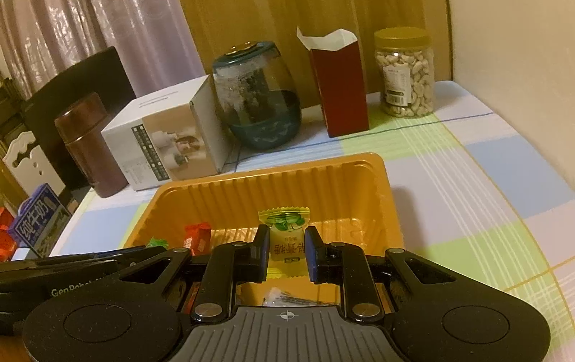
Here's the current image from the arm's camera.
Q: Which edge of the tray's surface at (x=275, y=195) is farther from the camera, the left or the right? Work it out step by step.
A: Normal (right, down, forward): (-0.18, 0.45, -0.88)
Result: left
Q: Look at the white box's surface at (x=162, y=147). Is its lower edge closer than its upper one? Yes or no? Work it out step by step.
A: Normal (right, down, forward): (0.02, 0.61, -0.79)
Result: no
